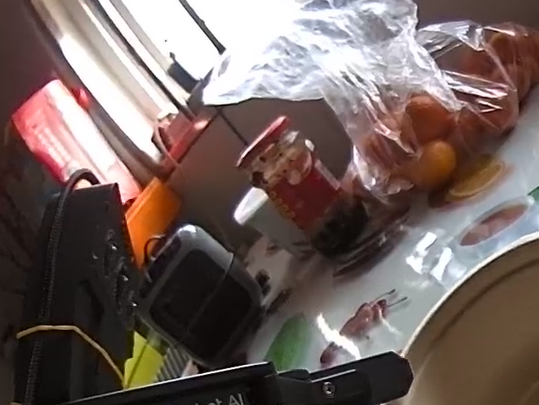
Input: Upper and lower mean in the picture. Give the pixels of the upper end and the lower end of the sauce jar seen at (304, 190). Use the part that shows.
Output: (258, 135) and (352, 245)
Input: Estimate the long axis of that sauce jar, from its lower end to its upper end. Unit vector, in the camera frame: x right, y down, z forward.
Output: [-0.69, -0.70, -0.18]
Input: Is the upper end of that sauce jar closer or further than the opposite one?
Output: Closer
